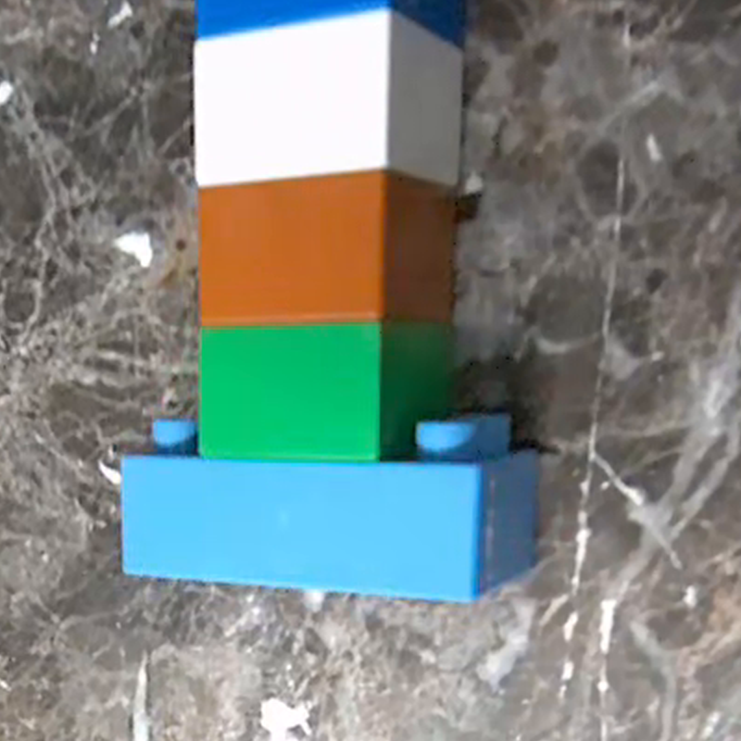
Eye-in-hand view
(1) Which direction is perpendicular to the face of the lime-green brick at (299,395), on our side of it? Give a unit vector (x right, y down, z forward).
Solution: [-0.39, 0.01, -0.92]
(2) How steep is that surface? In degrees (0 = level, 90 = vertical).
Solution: 0°.
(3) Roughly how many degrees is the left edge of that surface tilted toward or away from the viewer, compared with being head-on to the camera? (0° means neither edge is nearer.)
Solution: Away from the viewer by 26°.
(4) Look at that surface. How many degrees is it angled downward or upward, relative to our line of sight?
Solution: Downward by 2°.
